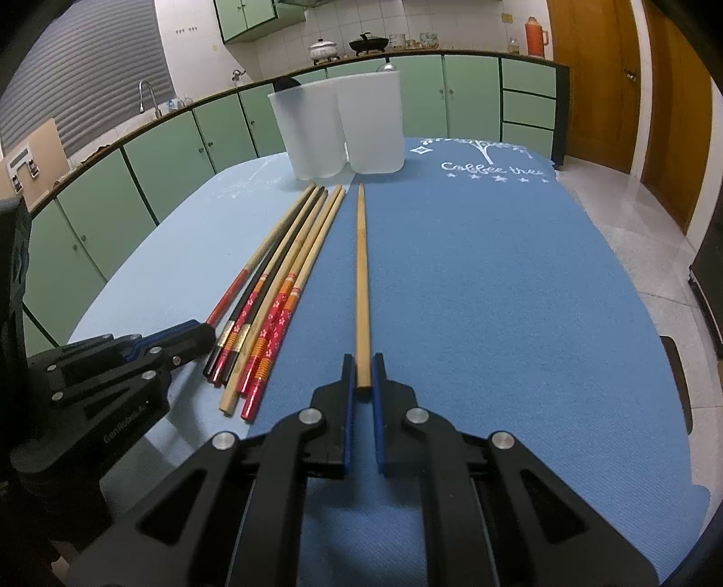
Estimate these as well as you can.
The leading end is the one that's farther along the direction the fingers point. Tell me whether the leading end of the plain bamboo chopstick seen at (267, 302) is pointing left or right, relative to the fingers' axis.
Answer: right
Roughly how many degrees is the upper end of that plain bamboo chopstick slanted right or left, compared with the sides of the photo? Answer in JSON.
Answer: {"direction": "right", "degrees": 26}
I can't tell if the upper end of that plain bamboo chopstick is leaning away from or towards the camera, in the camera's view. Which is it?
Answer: away
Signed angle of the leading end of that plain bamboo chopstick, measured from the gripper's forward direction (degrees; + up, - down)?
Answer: 32
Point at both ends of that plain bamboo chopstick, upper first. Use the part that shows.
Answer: (324, 195) and (221, 412)
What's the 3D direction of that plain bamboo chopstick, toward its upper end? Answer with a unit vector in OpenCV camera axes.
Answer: (0.15, -0.72, 0.68)
